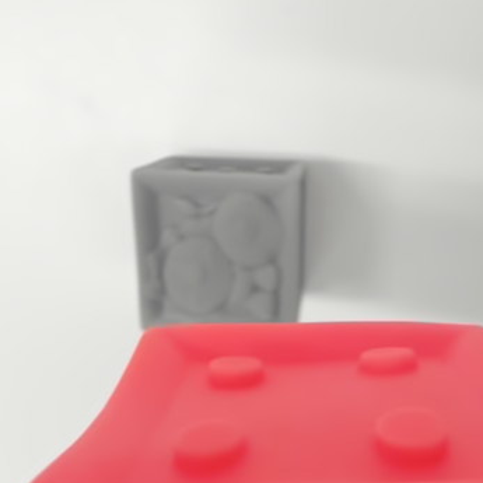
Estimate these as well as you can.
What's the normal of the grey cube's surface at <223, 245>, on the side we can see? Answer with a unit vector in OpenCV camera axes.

[-0.14, 0.19, -0.97]

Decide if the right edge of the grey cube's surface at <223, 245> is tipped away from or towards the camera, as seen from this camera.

towards

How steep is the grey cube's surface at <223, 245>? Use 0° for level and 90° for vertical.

1 degree

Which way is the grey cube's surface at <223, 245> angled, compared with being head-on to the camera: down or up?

down

